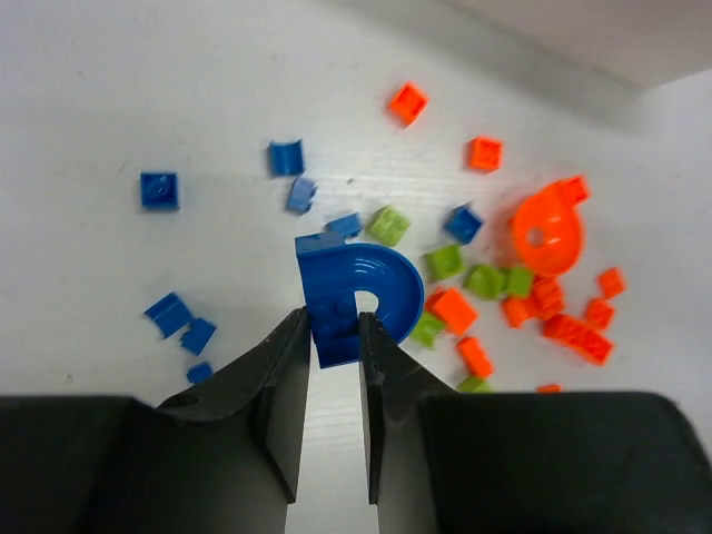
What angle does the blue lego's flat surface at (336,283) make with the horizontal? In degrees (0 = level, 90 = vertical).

15°

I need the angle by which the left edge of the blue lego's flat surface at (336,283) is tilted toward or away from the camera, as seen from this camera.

Toward by 7°

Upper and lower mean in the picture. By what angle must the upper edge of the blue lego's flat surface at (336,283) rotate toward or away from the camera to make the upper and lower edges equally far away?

Turn it away from the camera by 15°

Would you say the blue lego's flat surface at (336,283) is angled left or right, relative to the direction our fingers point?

Right

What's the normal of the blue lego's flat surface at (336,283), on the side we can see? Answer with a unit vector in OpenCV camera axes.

[0.16, 0.22, -0.96]

